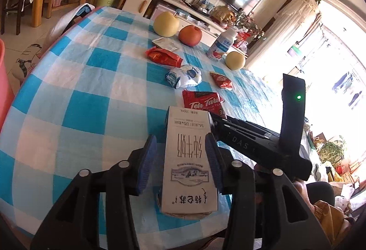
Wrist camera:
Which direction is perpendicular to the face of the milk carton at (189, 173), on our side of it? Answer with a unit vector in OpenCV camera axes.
x=0.17, y=-0.63, z=-0.76
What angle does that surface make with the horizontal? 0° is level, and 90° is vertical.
21°
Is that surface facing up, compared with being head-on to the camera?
yes
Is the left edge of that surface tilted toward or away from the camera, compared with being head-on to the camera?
toward the camera
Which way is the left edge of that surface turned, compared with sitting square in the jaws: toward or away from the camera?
toward the camera
